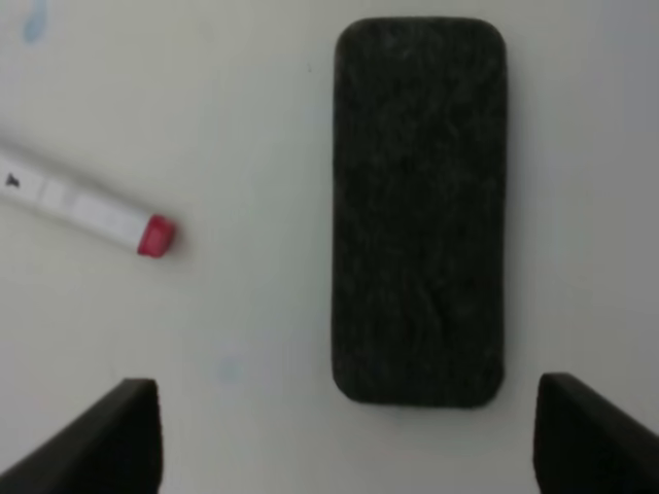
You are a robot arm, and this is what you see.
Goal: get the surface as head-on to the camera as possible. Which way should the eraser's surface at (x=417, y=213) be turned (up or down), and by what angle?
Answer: 0 deg
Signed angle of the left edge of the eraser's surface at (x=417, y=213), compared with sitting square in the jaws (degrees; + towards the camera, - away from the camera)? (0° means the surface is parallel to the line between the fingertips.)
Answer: -1
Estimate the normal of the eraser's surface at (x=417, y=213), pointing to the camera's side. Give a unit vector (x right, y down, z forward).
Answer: [-0.02, 0.05, -1.00]
